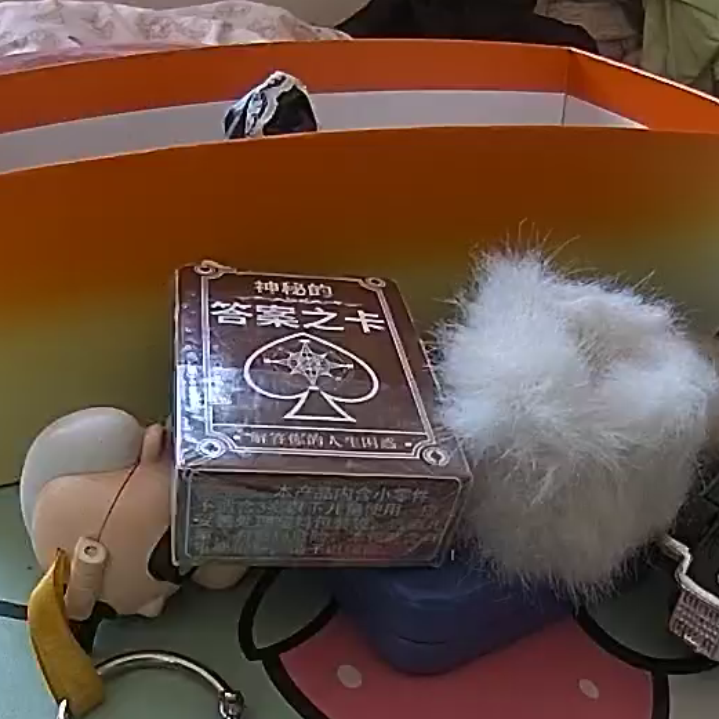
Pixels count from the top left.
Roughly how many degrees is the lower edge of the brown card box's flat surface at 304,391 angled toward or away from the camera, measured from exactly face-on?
toward by 53 deg
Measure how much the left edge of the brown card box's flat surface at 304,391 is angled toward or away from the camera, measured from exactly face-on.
toward by 6 deg
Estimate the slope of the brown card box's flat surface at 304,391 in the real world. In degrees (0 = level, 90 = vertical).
6 deg
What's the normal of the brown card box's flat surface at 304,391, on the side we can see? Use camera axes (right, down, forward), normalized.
x=0.10, y=-0.82, z=-0.56
